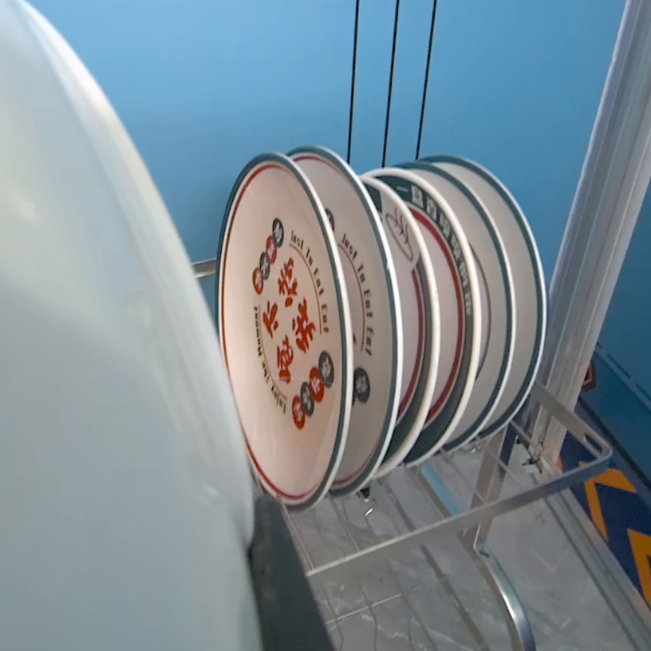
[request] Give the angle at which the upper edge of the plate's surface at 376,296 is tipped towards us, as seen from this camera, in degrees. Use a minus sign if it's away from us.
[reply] 7
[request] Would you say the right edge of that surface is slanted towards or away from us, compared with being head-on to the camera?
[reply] towards
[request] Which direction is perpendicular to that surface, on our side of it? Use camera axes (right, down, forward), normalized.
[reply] x=-0.85, y=0.09, z=-0.52
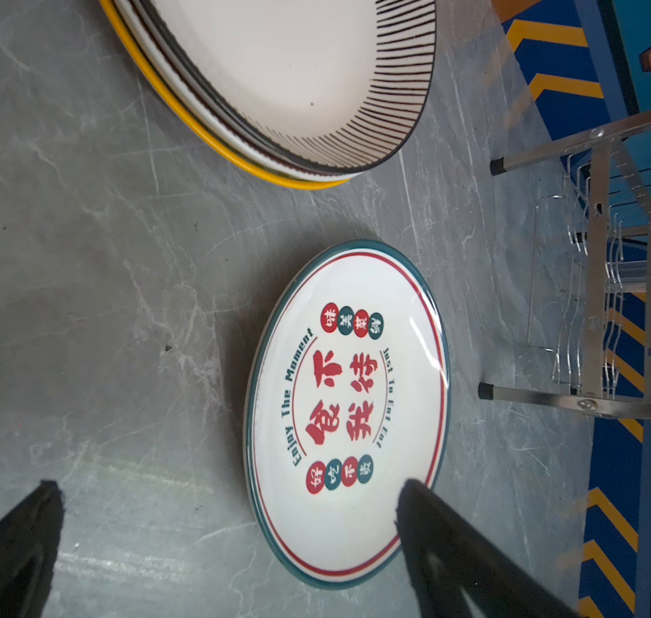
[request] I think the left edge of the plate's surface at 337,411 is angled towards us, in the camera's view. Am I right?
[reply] yes
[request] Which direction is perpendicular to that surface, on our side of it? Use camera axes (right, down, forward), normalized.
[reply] x=0.73, y=0.00, z=-0.68
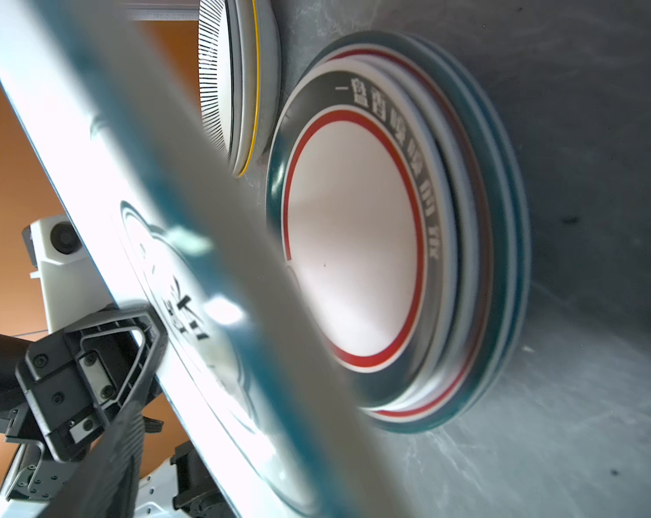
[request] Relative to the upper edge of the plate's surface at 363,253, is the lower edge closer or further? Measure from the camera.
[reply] further
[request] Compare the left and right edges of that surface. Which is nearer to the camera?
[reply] the right edge
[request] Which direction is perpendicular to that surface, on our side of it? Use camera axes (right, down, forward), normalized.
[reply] x=-0.88, y=0.10, z=-0.47
